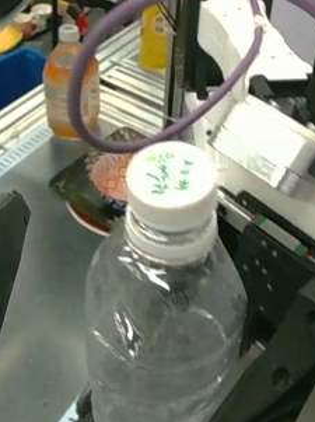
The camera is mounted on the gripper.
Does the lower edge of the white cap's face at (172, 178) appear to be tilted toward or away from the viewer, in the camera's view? Toward the viewer
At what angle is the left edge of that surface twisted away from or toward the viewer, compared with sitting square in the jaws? 3° away from the viewer
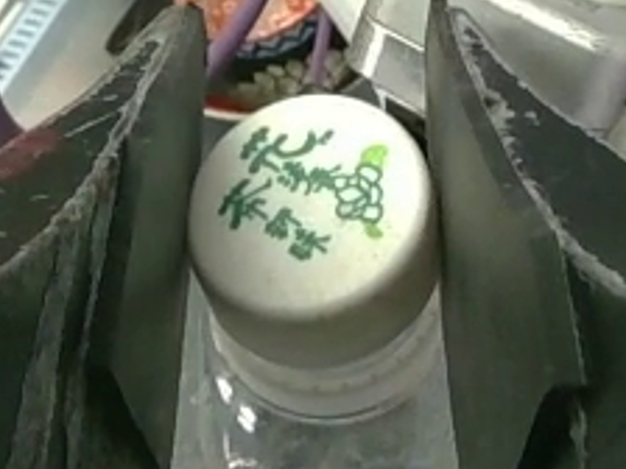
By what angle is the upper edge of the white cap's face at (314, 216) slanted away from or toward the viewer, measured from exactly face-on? 29° away from the viewer
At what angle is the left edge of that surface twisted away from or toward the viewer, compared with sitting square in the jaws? 8° away from the viewer
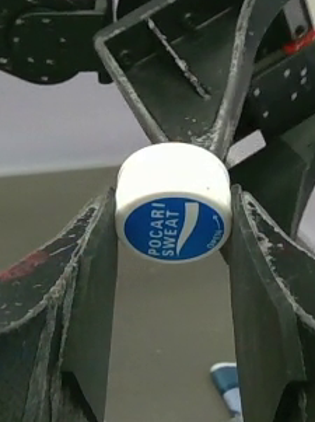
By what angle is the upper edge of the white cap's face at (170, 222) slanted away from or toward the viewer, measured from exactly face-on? 45° toward the viewer
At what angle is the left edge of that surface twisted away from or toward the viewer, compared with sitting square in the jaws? 2° toward the viewer
